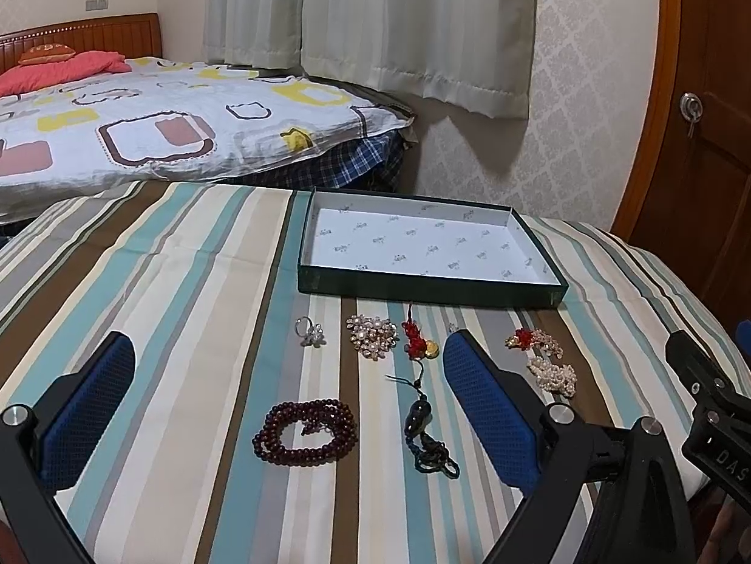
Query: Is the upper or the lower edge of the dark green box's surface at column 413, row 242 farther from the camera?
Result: upper
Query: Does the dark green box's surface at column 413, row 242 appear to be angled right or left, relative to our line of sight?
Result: right
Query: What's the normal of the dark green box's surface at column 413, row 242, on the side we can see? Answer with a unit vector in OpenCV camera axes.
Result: x=0.16, y=-0.78, z=-0.60
